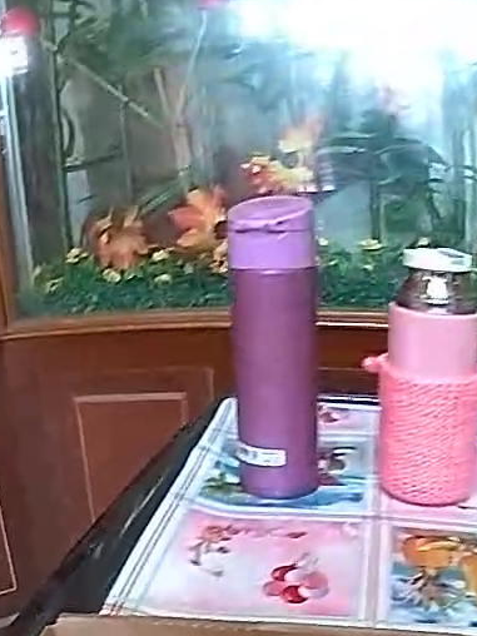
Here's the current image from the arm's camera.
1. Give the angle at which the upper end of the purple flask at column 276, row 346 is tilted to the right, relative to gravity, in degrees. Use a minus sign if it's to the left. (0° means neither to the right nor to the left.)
-1
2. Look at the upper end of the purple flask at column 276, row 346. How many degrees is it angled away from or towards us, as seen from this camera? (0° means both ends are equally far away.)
12° towards us.
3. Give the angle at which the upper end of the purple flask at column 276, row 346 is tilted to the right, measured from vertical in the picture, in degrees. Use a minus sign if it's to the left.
-2
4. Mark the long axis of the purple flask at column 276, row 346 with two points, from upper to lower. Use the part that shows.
column 269, row 193 and column 279, row 501
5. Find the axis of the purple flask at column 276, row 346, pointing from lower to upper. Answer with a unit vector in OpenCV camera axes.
[-0.04, -0.99, -0.16]
